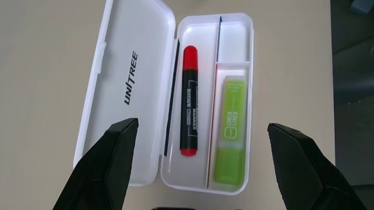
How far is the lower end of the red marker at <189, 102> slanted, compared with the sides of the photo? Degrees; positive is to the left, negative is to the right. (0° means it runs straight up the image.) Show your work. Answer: Ends: lower <187, 156>; upper <191, 45>
Result: 2
